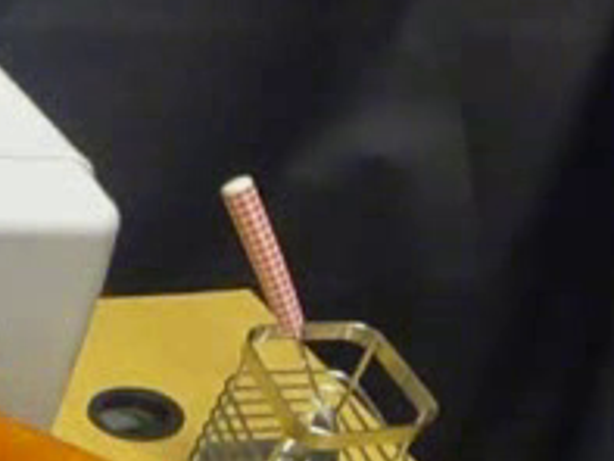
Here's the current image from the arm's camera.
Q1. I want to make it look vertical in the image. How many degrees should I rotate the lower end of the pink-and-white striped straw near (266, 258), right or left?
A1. Turn it 22 degrees left.

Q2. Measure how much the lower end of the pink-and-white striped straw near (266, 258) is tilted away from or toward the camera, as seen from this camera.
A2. 33 degrees away.

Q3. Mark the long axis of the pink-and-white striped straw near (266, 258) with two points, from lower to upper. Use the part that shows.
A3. (296, 337) and (232, 178)

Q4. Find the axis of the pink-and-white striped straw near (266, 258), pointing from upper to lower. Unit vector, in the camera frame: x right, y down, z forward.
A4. (0.32, 0.79, 0.53)

